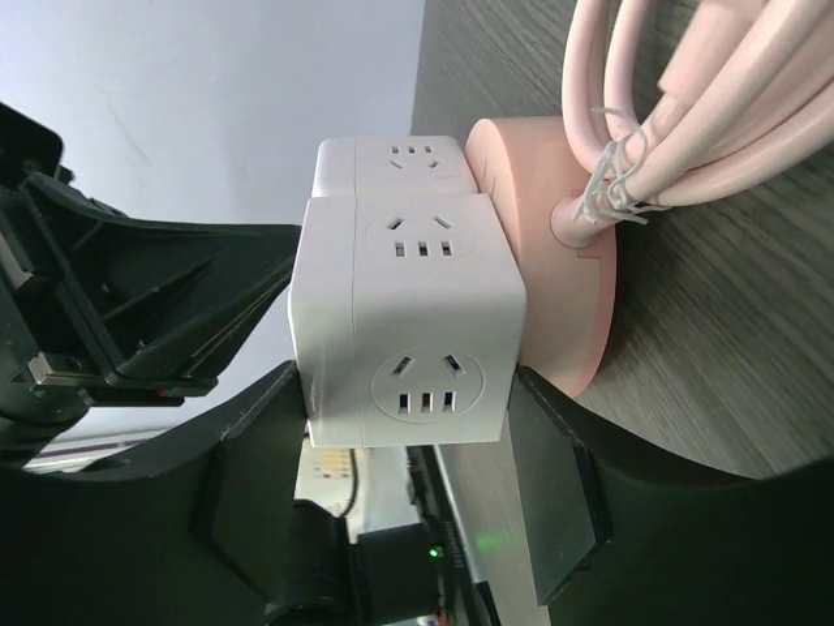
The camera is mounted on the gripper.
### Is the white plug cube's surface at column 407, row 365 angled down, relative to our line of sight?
yes

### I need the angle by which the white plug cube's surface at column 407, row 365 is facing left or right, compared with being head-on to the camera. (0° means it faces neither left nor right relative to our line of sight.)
right by 5°

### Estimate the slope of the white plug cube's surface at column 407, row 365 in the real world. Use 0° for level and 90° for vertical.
80°

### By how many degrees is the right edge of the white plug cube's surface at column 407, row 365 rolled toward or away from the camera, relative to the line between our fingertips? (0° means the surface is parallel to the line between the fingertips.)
away by 5°

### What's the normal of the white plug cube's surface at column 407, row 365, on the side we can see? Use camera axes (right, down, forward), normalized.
x=0.08, y=0.56, z=-0.82

